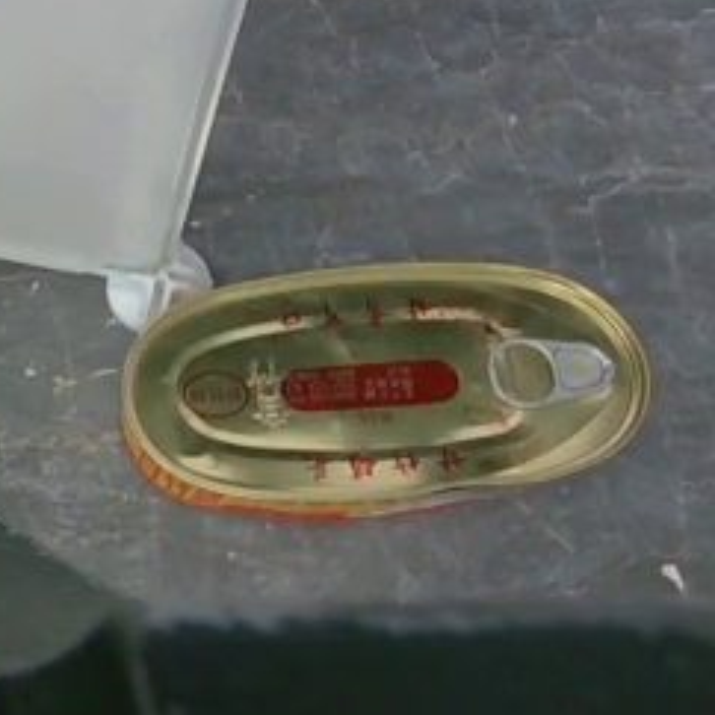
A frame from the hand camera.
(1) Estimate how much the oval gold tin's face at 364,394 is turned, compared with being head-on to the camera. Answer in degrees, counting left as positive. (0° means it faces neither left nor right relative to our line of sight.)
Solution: -13
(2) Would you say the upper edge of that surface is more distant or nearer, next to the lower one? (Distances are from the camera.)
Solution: more distant
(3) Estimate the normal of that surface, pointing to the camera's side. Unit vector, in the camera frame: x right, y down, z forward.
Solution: x=0.22, y=-0.27, z=-0.94
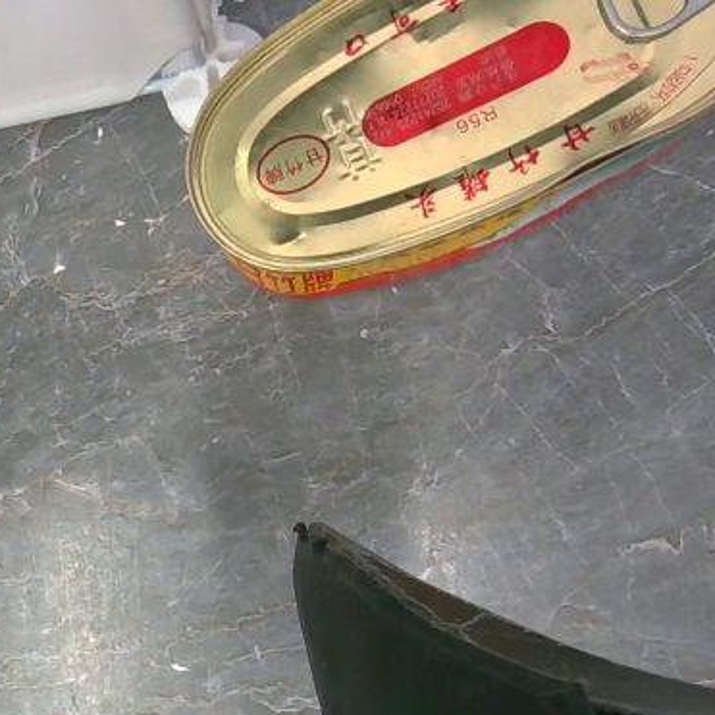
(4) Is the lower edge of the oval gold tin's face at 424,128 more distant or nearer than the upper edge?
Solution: nearer
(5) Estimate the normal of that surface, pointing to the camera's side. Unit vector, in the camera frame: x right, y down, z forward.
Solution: x=0.03, y=-0.15, z=-0.99
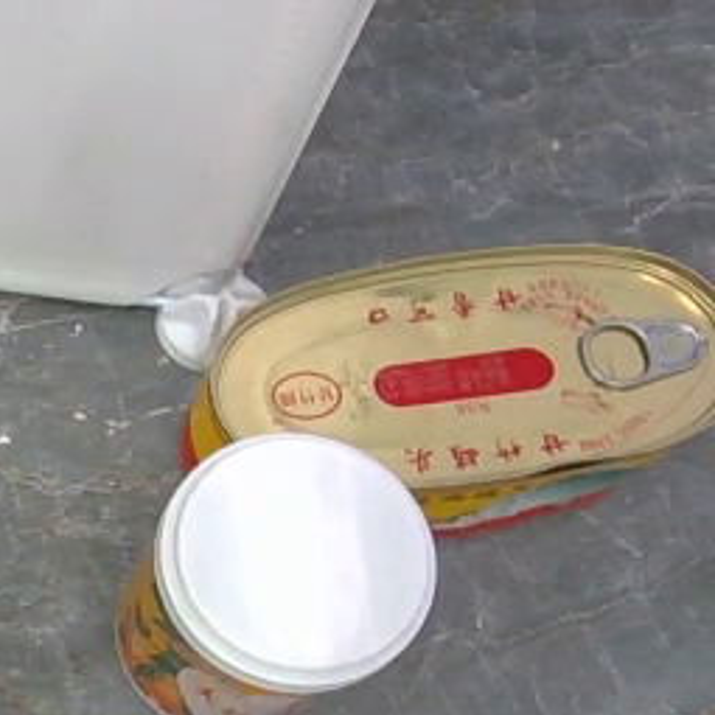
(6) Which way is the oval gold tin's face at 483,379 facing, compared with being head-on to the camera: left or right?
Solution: right
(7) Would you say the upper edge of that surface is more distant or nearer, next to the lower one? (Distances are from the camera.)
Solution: more distant
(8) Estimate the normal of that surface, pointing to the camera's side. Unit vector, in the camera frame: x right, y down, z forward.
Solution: x=0.32, y=-0.50, z=-0.81
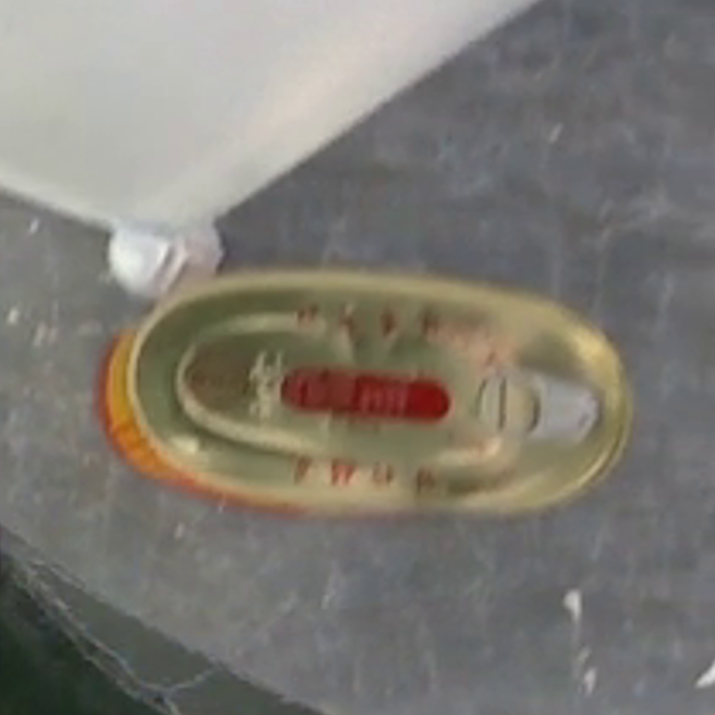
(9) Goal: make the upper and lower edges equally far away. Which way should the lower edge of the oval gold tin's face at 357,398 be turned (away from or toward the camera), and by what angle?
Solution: turn it away from the camera by 7 degrees
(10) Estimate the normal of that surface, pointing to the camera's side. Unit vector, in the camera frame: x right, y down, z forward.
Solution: x=0.40, y=-0.14, z=-0.91
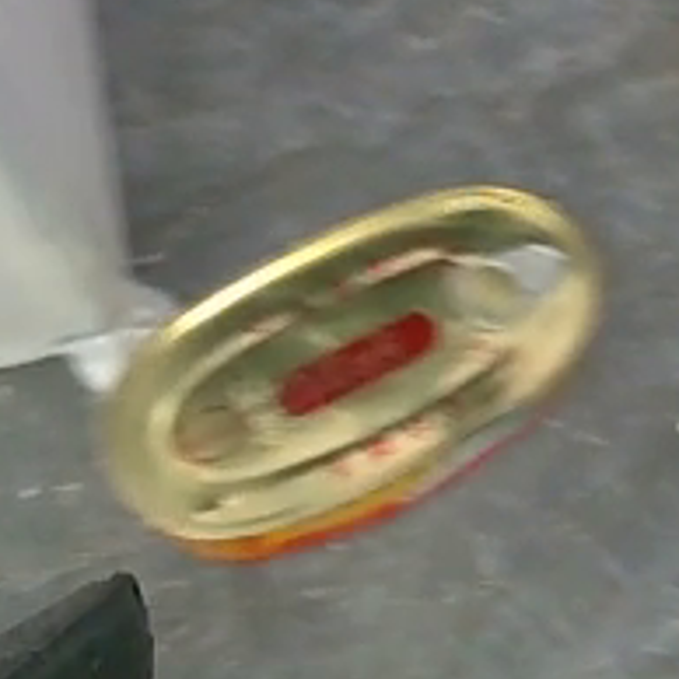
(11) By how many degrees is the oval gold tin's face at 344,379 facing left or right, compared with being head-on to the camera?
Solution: left by 3 degrees
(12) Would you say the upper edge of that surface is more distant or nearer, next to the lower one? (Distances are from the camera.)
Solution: more distant
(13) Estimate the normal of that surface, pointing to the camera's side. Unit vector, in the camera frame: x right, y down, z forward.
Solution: x=-0.05, y=-0.32, z=-0.95
